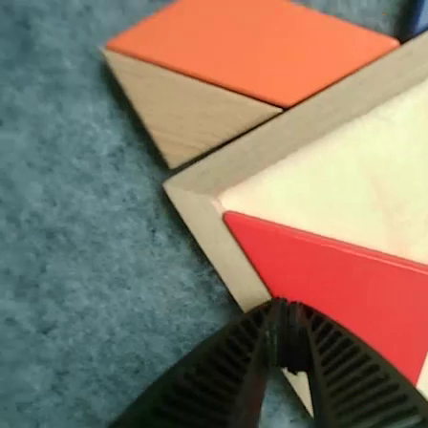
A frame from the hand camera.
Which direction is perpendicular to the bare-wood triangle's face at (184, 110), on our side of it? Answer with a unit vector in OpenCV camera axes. [-0.21, 0.15, -0.97]
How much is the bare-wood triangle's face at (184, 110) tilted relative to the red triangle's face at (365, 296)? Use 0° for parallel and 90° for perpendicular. 3 degrees
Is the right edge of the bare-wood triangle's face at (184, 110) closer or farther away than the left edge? closer
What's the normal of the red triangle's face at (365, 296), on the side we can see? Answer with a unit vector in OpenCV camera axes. [-0.18, 0.19, -0.96]
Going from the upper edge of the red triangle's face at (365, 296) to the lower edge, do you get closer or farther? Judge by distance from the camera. farther
